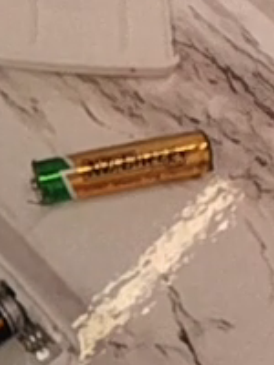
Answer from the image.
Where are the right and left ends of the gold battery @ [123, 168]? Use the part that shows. [212, 150] and [34, 188]
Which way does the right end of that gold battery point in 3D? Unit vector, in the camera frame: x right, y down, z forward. x=0.93, y=-0.21, z=0.29
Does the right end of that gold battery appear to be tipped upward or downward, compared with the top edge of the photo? Up.
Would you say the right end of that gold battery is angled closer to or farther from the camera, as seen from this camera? Farther.
